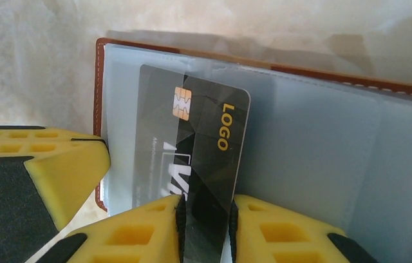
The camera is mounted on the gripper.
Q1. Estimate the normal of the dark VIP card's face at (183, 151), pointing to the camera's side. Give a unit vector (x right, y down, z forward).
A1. x=-0.64, y=0.16, z=-0.75

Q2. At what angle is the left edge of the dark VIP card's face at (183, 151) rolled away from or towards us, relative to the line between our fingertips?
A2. away by 40°

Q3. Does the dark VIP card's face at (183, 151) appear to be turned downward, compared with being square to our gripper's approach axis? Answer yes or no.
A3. no

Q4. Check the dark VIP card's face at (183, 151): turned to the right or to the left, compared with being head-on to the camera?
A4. left

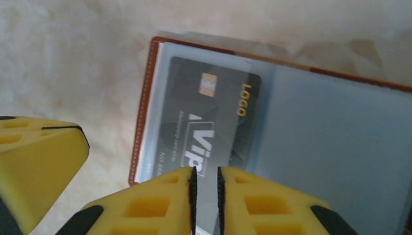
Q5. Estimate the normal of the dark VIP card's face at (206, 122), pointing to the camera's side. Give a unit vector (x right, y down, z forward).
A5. x=-0.53, y=0.14, z=-0.83

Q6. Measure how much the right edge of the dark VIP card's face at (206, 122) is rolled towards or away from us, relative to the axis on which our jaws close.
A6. towards by 32°

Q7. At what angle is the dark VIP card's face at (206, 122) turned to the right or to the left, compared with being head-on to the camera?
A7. left by 32°

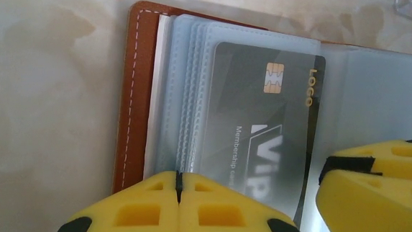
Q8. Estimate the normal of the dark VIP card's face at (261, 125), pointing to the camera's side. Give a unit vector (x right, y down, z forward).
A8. x=0.52, y=0.22, z=-0.83

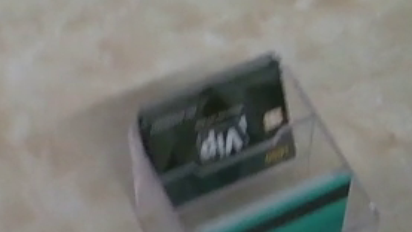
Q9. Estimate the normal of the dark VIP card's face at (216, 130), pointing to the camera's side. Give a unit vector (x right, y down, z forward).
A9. x=0.47, y=0.14, z=-0.87

